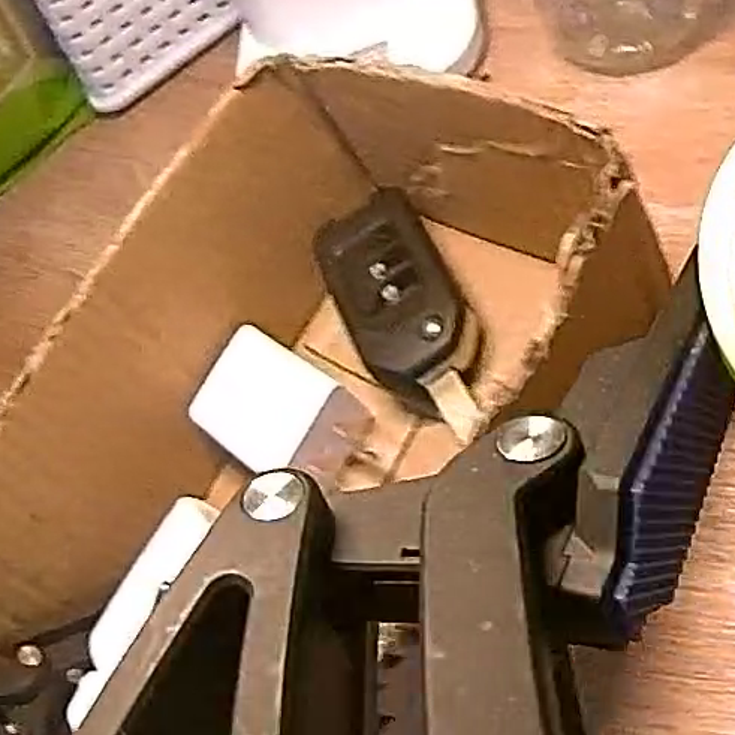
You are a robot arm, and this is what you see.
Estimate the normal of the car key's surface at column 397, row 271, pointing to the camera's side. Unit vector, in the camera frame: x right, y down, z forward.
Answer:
x=-0.49, y=-0.46, z=-0.75
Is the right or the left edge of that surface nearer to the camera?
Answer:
Right.
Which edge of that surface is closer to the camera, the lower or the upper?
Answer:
Lower.
